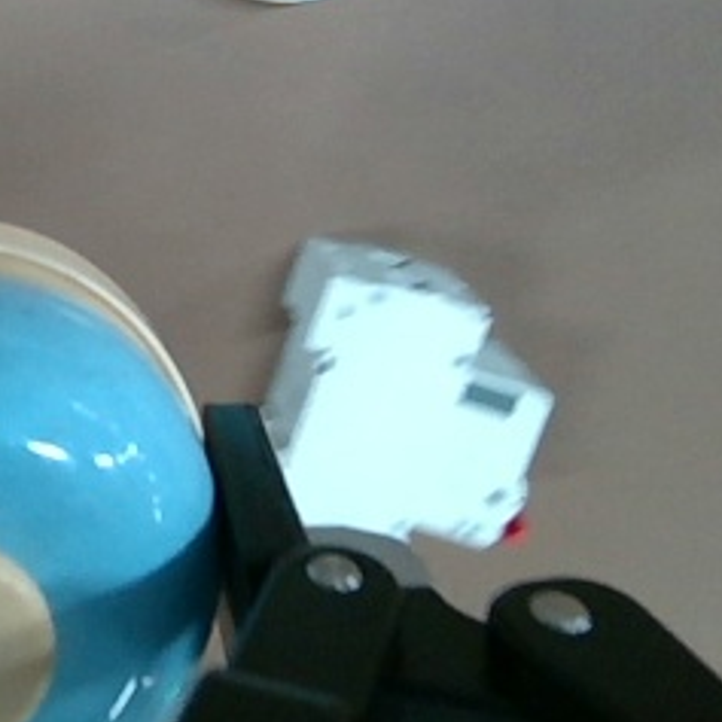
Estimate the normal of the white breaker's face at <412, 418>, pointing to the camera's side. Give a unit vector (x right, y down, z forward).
x=0.20, y=0.35, z=-0.92

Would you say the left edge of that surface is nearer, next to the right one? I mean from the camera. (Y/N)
Y

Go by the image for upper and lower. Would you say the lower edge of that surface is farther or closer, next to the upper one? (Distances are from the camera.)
farther

